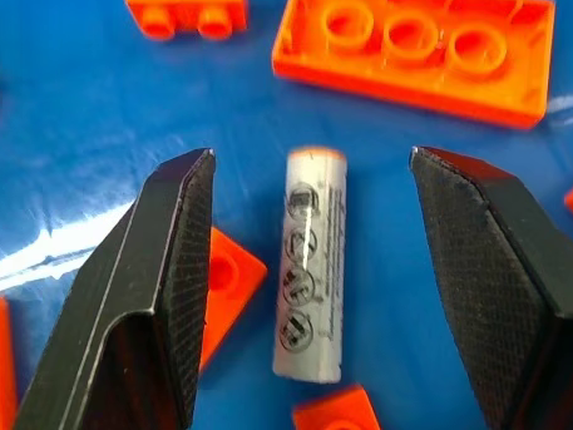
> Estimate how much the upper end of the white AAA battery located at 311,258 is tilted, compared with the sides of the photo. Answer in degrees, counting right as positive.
1
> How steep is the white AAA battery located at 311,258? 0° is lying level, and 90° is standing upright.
3°.
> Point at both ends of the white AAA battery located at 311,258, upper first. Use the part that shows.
313,147 and 309,381
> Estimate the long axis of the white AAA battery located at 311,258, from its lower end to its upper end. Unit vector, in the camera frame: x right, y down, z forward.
(0.04, -0.99, 0.15)
